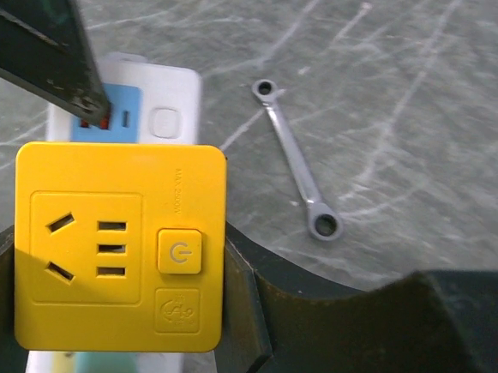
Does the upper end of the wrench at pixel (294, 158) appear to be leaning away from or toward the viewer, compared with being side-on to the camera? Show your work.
Ends: upper (260, 79); lower (330, 241)
Axis, lower to upper (right, down, forward): x=-0.31, y=-0.90, z=0.30
Result: away
